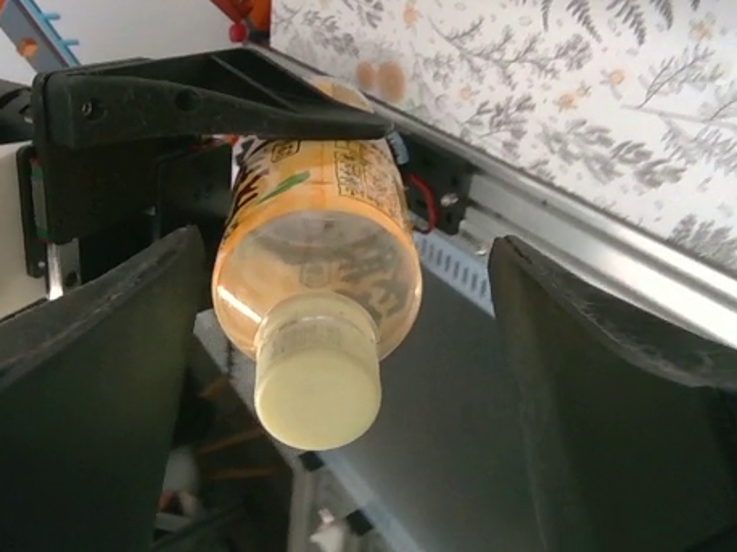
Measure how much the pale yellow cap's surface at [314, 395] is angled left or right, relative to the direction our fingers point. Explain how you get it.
Normal (right, down, forward): (0.07, 0.42, -0.90)
Fingers: (-0.01, -0.86, 0.50)
Result: right by 4°
